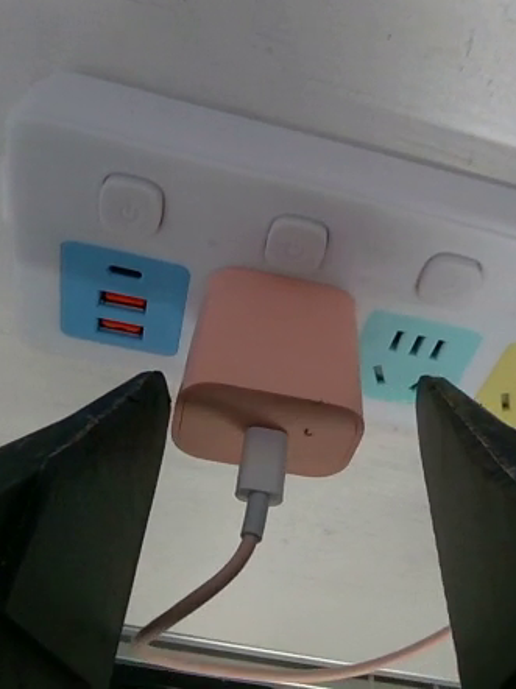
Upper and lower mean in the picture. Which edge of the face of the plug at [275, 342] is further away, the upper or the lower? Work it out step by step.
Normal (right, down, forward): (0.15, -0.69, -0.71)
Result: upper
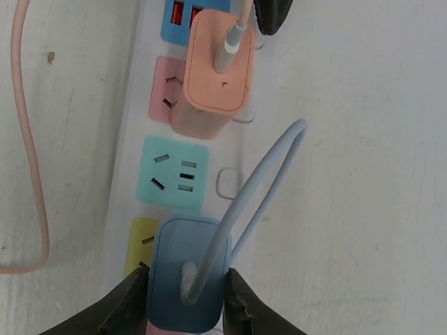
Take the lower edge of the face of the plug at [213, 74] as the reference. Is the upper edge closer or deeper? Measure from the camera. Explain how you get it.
Normal (right, down, forward): (0.25, -0.16, -0.95)
Result: deeper
